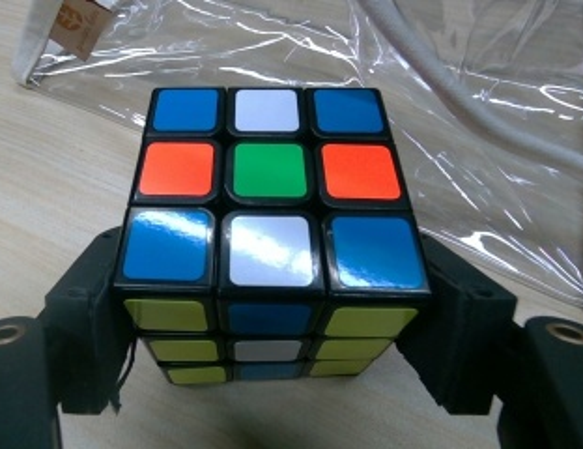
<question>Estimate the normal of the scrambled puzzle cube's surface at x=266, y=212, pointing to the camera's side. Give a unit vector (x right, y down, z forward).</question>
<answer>(0.10, -0.52, -0.85)</answer>
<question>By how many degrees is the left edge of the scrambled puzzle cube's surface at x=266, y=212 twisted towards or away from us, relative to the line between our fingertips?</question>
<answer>Away by 3 deg.</answer>
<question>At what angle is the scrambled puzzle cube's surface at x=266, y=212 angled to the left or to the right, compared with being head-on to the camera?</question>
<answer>Right by 3 deg.</answer>
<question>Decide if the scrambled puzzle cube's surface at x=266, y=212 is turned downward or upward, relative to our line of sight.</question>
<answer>Up.</answer>
